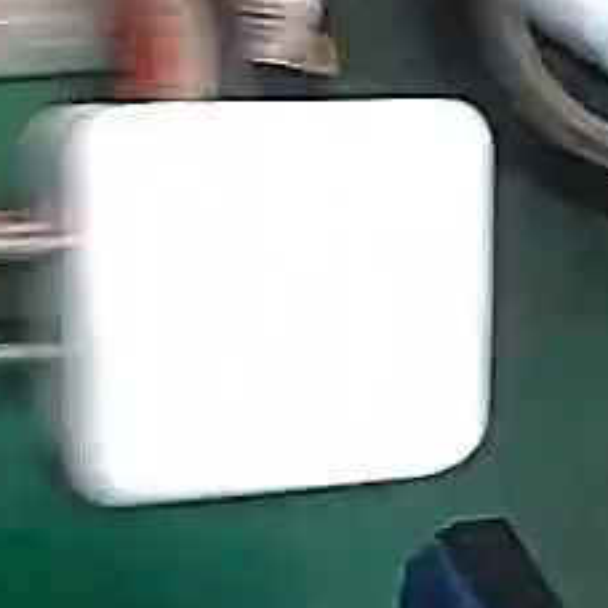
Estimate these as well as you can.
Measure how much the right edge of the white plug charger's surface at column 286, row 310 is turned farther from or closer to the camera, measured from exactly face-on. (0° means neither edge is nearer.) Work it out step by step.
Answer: Normal (right, down, forward): x=0.37, y=0.13, z=-0.92
Result: farther by 21°
